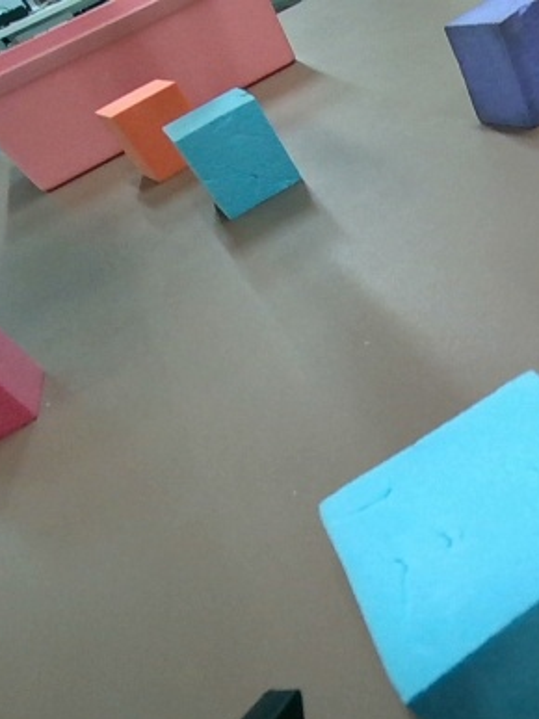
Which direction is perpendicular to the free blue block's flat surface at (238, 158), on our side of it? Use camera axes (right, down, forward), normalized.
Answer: (0.06, 0.26, -0.96)
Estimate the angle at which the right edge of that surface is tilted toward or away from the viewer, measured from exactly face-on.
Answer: away from the viewer by 2 degrees
